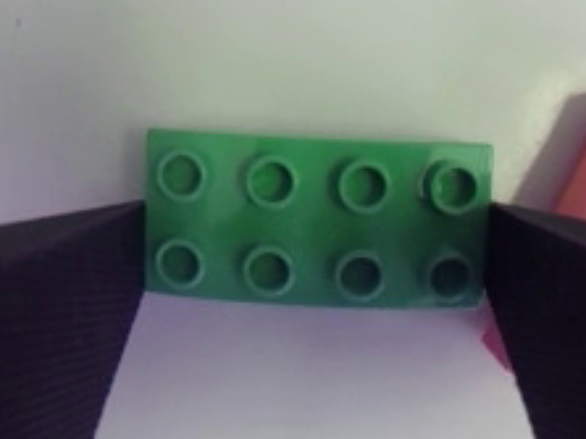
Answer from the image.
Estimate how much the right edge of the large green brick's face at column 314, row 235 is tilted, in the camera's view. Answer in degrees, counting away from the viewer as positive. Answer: -2
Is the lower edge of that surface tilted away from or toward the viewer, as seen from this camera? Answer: Away
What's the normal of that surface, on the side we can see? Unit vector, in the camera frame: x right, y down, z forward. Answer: [-0.07, 0.15, -0.99]
